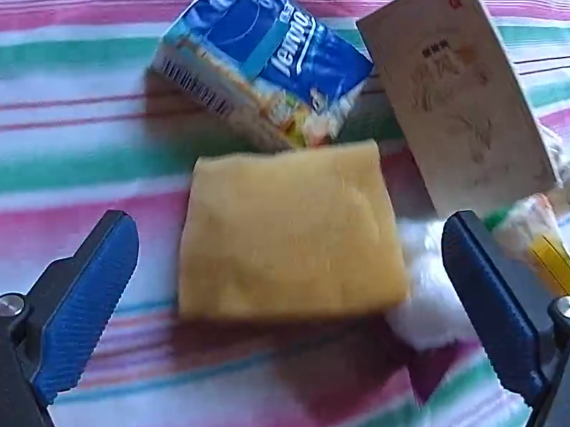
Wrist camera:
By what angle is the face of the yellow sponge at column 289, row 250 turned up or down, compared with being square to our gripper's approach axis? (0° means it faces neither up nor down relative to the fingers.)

Up by 32°.

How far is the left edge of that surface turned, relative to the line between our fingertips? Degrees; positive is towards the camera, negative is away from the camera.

1

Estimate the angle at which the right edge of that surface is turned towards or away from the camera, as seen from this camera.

Away by 2°.

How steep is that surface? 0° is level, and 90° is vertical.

20°.

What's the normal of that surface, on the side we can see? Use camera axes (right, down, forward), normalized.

x=0.03, y=-0.02, z=-1.00

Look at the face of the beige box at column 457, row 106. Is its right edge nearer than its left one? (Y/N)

Y

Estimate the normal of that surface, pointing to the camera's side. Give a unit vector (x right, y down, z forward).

x=-0.52, y=0.28, z=-0.81

